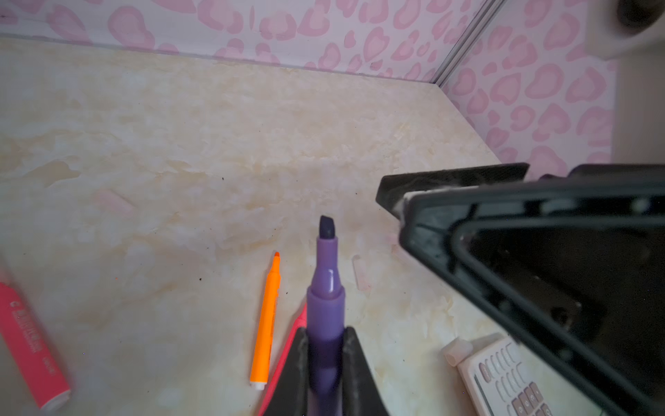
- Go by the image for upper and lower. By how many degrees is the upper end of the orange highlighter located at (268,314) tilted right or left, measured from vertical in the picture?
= Right by 8°.
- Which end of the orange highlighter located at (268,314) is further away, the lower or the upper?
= The upper end.
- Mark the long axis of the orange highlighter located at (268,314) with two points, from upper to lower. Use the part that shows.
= (277,252) and (256,390)
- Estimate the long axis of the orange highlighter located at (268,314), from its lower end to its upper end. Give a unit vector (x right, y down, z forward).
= [0.00, -0.82, 0.58]
